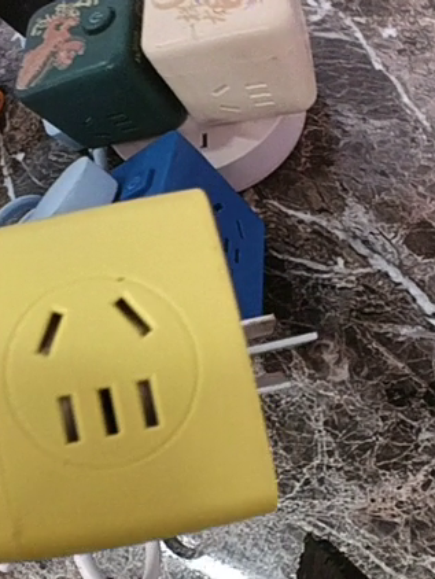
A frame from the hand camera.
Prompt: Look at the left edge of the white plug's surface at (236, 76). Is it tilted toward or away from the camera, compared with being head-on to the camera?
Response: toward

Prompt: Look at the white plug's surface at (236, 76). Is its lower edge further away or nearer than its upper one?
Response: further away

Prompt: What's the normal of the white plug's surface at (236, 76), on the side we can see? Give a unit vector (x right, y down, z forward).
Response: [0.08, 0.95, -0.30]

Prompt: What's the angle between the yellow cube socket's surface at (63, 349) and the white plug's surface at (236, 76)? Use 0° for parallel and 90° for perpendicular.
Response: 88°

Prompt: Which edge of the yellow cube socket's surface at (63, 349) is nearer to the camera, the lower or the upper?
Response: lower

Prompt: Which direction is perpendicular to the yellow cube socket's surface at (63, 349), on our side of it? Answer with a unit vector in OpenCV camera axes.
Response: [0.14, -0.27, -0.95]

